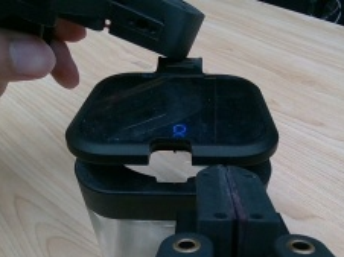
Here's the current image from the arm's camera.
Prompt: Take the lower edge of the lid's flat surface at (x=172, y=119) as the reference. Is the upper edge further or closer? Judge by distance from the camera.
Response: further

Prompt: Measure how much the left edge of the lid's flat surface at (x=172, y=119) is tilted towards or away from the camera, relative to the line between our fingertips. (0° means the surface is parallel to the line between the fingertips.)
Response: 1 degree towards

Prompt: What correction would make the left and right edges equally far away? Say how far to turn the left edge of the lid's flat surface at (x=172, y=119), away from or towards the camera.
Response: turn it 2 degrees towards the camera

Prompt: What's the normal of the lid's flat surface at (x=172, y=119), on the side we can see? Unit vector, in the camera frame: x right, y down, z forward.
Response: x=-0.02, y=-0.81, z=-0.59

